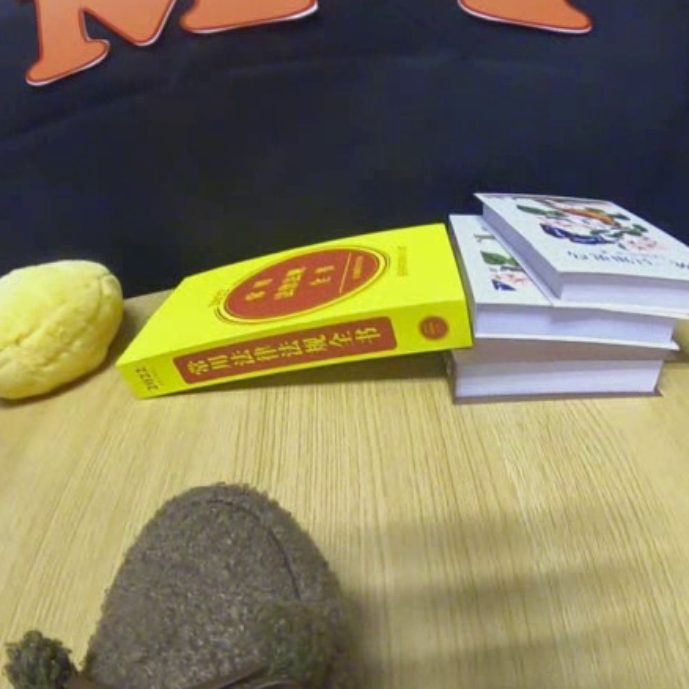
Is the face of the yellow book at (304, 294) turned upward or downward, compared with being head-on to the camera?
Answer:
up
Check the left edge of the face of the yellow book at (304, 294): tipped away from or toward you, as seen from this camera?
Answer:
away
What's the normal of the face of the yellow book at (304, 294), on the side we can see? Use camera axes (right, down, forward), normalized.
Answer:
[-0.27, -0.81, -0.51]
